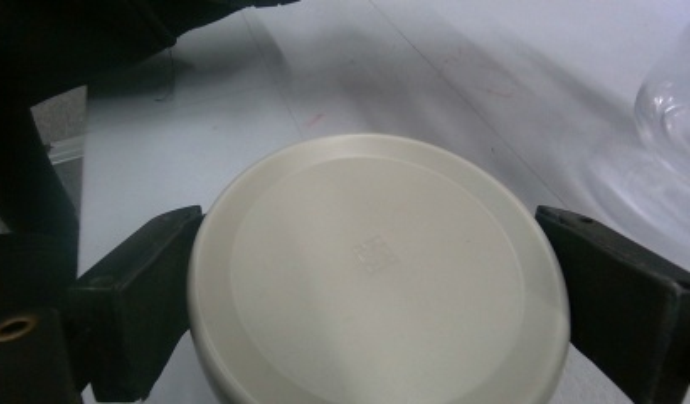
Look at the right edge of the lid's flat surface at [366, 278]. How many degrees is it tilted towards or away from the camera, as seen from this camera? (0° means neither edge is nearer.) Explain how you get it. Normal (right, down, forward): [0.08, -0.60, -0.79]
Result: 8° away.
